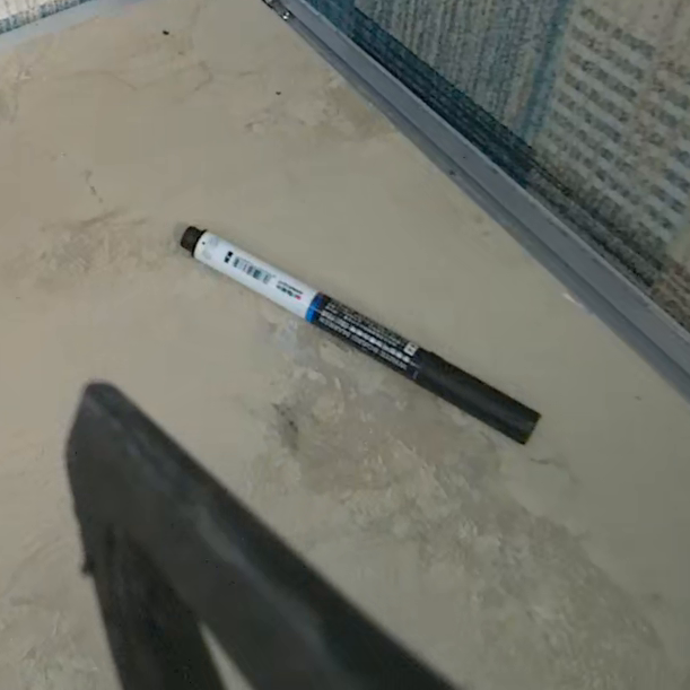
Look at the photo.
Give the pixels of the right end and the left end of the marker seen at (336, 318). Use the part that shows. (534, 428) and (183, 233)
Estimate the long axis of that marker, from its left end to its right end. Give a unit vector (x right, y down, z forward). x=0.87, y=0.47, z=-0.13
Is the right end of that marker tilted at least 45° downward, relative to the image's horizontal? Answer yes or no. no
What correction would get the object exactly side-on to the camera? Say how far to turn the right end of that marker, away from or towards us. turn it 8° away from us
